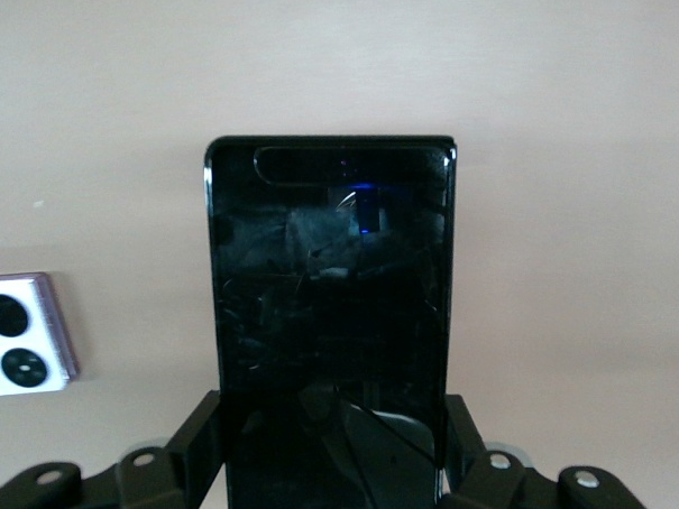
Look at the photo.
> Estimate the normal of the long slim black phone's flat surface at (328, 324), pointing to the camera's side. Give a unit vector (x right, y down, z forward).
[-0.12, 0.22, -0.97]
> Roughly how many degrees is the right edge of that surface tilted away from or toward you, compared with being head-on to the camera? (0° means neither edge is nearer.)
9° toward me
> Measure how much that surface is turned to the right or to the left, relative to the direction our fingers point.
4° to the left
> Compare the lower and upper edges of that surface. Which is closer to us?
The upper edge
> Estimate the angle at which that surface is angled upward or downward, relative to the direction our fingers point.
6° downward
